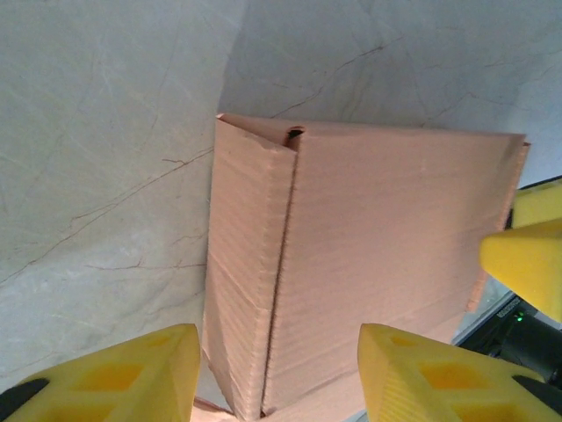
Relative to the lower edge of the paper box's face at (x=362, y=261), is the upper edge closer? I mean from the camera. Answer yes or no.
Yes
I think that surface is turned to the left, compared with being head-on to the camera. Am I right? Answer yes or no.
No
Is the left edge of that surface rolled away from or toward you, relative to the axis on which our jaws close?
Toward me
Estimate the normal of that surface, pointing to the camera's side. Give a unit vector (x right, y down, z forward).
(0.58, 0.33, -0.75)
